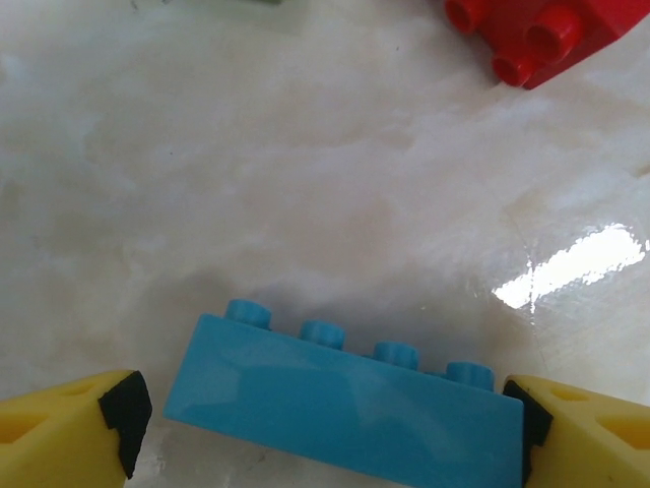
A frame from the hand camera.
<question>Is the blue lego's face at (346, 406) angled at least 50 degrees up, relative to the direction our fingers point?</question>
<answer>no</answer>
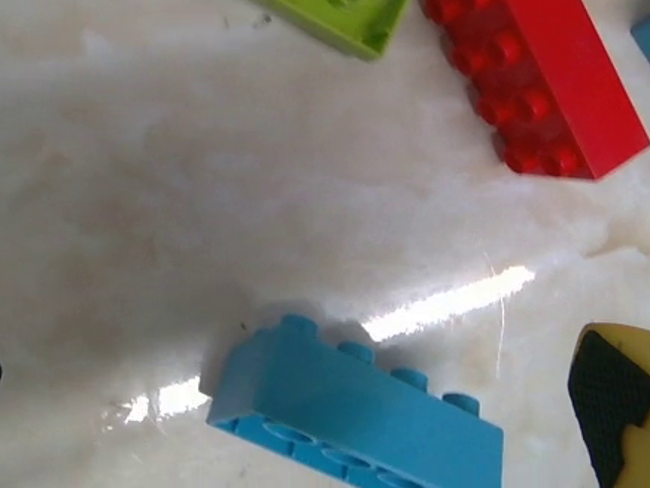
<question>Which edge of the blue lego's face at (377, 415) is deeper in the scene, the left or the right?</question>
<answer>the right edge</answer>
